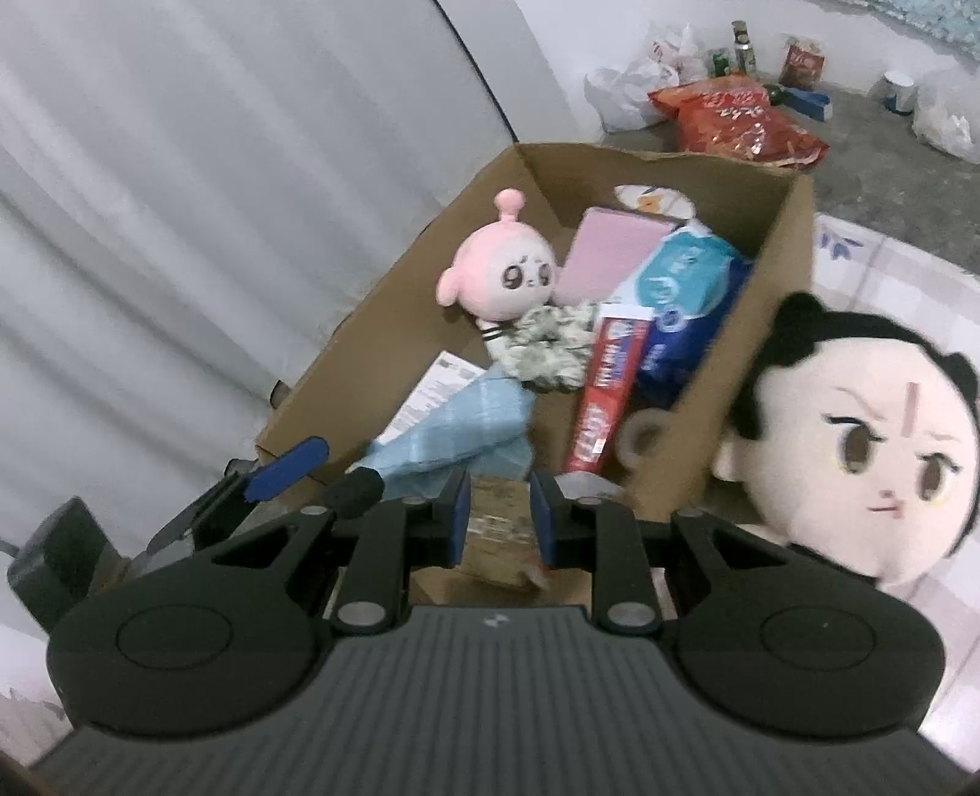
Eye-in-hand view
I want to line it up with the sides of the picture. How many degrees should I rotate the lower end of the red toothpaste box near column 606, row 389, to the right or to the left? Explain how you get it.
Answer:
Ends: lower column 578, row 475; upper column 630, row 302
Result: turn it 17 degrees to the right
